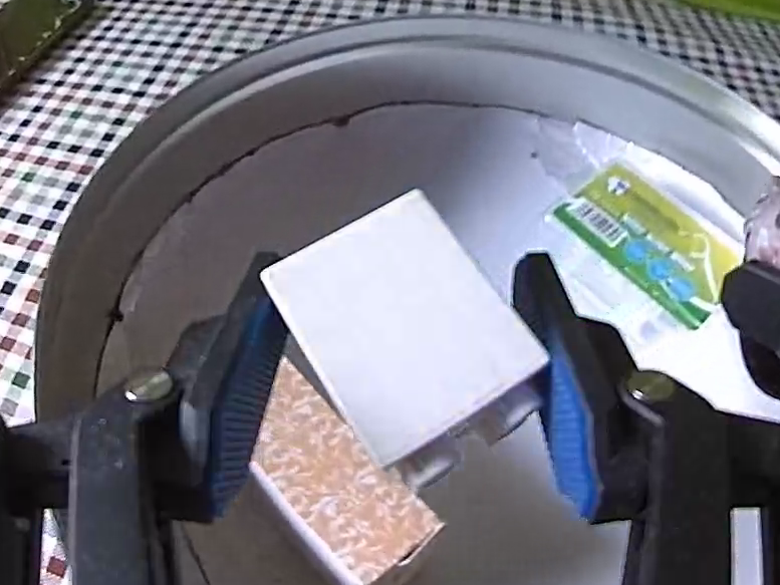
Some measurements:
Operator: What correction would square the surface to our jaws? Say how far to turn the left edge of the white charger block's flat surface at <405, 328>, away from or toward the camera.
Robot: Turn it toward the camera by 1 deg
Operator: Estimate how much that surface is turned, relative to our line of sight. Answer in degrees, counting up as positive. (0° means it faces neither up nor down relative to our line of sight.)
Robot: 18
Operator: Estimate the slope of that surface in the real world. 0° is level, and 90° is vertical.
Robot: 14 deg
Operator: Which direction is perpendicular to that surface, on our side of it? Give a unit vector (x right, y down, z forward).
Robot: [-0.01, -0.36, -0.93]
